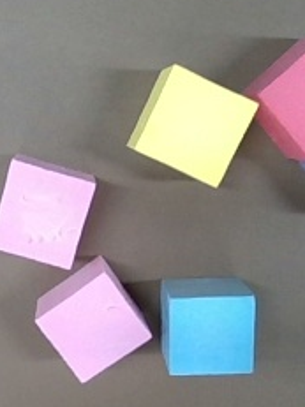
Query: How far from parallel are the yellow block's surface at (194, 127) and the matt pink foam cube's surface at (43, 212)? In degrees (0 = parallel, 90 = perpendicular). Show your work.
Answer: Normal (right, down, forward): x=0.14, y=0.12, z=-0.98
Other normal: x=0.13, y=0.12, z=-0.98
Result: 1°
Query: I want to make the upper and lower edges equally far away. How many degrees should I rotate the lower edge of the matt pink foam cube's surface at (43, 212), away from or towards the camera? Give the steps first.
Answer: Normal (right, down, forward): x=0.13, y=0.12, z=-0.98
Result: turn it 8° towards the camera
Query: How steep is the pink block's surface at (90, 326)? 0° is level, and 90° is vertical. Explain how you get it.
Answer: Normal (right, down, forward): x=0.13, y=0.14, z=-0.98
Up: x=0.13, y=0.13, z=-0.98
Result: 1°
